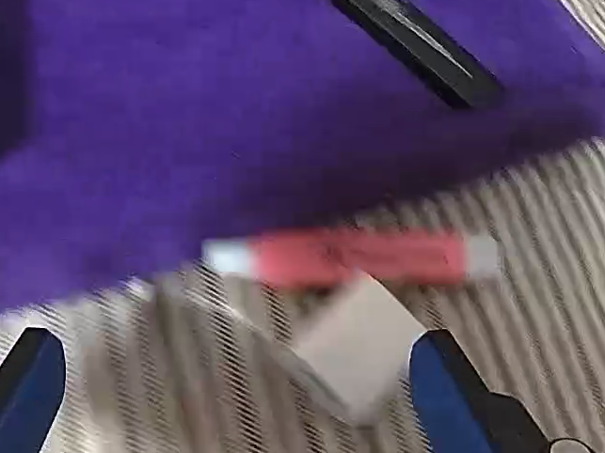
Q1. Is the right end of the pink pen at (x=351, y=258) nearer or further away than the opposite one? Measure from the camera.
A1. Further away.

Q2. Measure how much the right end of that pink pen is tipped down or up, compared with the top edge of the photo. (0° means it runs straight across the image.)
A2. 0°.

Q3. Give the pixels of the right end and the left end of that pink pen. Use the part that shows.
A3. (x=500, y=256) and (x=202, y=257)

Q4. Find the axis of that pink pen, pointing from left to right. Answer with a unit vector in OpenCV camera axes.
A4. x=0.98, y=0.02, z=0.18

